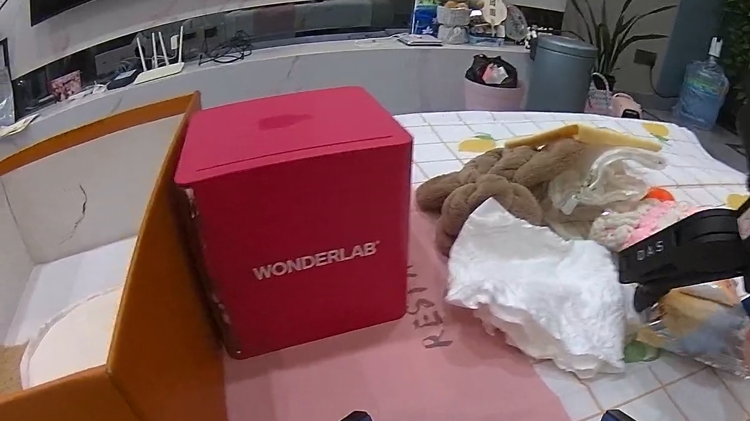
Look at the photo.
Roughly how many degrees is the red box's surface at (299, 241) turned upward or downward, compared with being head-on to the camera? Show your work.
Normal (right, down, forward): (0.29, 0.49, -0.82)
Result: Downward by 33°

